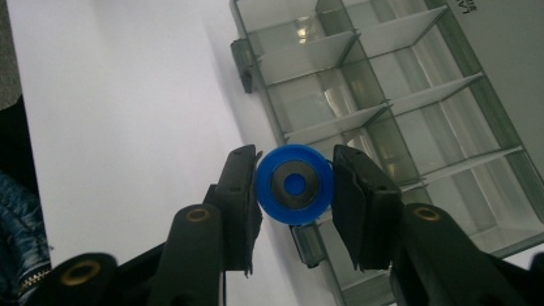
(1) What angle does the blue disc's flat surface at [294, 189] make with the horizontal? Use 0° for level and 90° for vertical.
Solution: 13°.
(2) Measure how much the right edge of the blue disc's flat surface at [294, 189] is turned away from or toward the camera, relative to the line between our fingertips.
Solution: 1° toward.
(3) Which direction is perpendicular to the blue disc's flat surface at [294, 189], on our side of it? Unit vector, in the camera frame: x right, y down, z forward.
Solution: [0.01, 0.02, -1.00]
